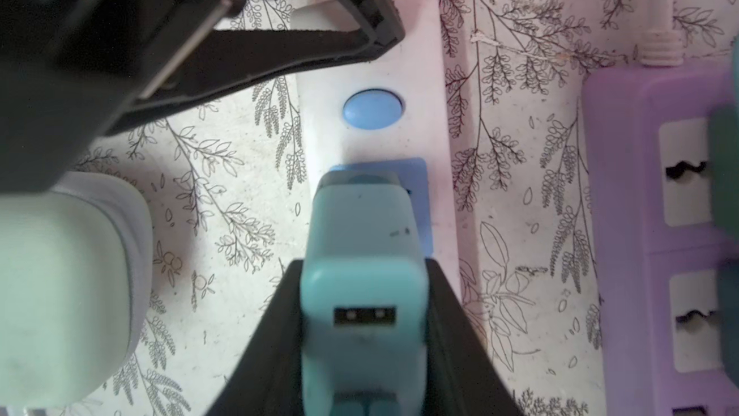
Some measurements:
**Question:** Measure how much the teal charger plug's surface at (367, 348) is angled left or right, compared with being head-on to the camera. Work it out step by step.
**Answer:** Normal (right, down, forward): x=0.04, y=0.38, z=-0.92
Result: 2° right.

